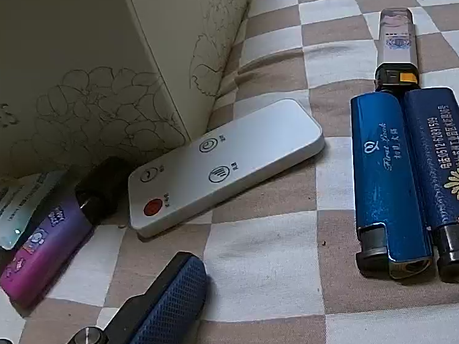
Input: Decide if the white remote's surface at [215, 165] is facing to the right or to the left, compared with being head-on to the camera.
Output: to the left
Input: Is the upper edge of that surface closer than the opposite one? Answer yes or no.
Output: no
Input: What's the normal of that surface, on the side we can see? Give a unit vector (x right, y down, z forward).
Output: (-0.35, -0.69, -0.64)
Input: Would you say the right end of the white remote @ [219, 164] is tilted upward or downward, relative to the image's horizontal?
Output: upward
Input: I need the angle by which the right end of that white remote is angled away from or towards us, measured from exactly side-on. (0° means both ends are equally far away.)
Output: 2 deg towards us
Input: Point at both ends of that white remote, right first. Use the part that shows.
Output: [315, 117] and [125, 213]
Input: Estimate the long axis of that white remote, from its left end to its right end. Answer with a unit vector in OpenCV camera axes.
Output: (0.90, -0.44, -0.01)
